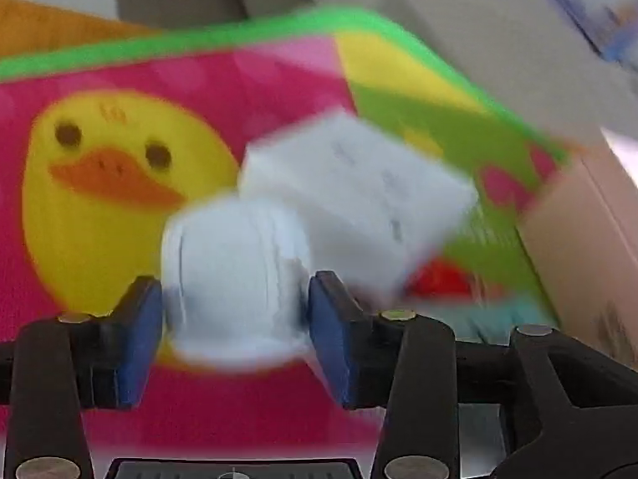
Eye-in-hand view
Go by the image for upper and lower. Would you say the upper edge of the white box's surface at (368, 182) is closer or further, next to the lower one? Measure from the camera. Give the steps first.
Normal (right, down, forward): x=0.29, y=-0.74, z=-0.60
Result: Further.

